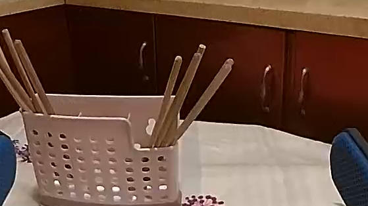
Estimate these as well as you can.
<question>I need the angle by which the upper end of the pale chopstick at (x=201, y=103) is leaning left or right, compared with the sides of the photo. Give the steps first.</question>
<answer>Ends: upper (x=233, y=60); lower (x=170, y=146)
Result: 36° right</answer>
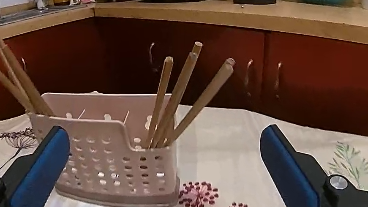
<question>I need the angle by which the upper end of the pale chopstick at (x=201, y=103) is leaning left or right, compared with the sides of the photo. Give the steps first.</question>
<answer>Ends: upper (x=234, y=60); lower (x=166, y=145)
Result: 39° right</answer>
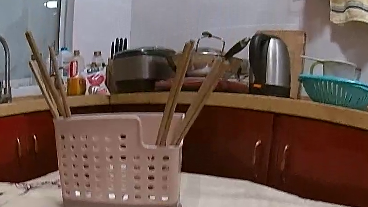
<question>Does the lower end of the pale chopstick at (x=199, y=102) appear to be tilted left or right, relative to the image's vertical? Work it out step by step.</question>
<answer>Ends: lower (x=174, y=145); upper (x=224, y=59)
Result: Left</answer>
